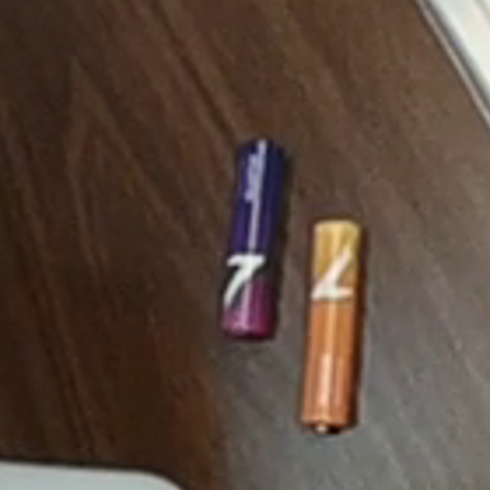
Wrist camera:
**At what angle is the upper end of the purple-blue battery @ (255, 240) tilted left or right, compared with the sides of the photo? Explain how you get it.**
Ends: upper (264, 141); lower (244, 338)
Result: 6° right

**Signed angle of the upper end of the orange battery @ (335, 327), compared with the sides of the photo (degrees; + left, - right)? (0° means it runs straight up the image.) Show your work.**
Ends: upper (338, 222); lower (328, 432)
Result: -3

